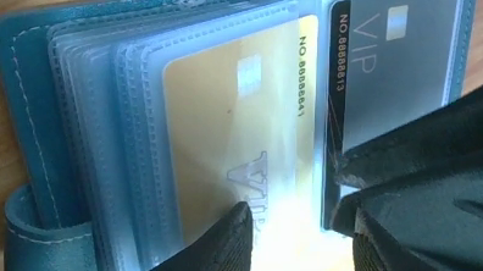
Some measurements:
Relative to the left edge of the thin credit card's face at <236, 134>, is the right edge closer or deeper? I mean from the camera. deeper
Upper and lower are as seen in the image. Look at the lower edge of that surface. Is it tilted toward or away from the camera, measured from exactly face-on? away from the camera
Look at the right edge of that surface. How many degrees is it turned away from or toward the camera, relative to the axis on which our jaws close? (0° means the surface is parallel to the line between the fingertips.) away from the camera by 45°
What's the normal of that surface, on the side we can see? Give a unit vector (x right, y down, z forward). x=0.63, y=0.37, z=-0.68
